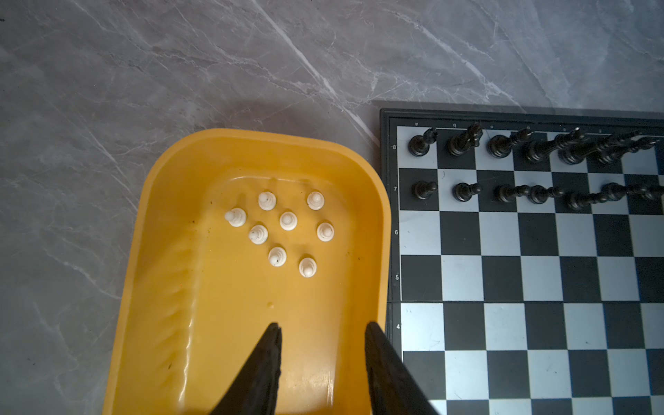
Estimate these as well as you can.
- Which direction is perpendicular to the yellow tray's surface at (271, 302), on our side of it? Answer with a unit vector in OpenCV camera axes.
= [0.08, -0.09, -0.99]
